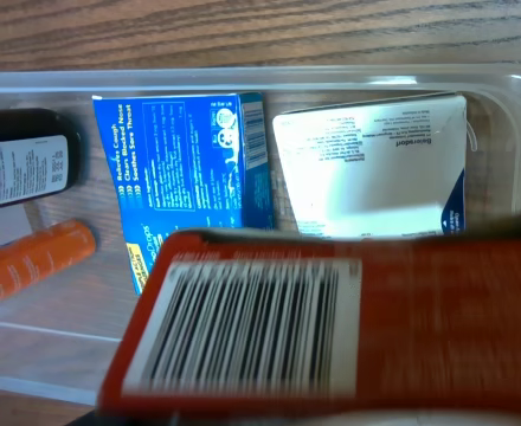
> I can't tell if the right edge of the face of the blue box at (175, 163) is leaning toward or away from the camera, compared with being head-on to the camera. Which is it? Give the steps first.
Normal (right, down, forward): x=-0.44, y=0.23, z=-0.87
Result: Toward the camera.
